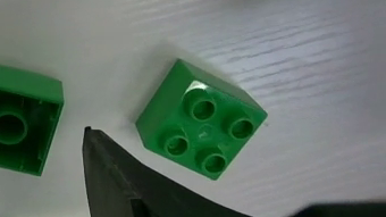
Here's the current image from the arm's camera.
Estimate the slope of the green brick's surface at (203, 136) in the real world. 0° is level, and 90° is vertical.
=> 1°
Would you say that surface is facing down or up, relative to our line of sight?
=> down
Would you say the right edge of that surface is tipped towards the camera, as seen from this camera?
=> no
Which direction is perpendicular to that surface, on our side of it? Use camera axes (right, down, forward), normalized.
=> x=0.27, y=0.46, z=-0.85
